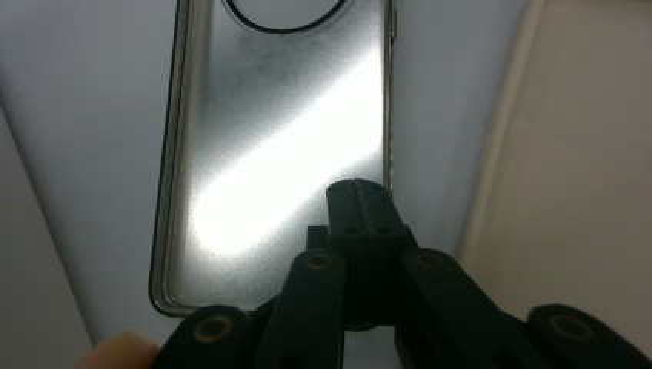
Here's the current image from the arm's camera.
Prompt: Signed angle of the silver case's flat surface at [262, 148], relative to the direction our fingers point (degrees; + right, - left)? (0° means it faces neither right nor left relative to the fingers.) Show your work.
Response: Normal (right, down, forward): (-0.10, -0.16, -0.98)
Fingers: (0.00, -0.32, 0.95)
Result: -7

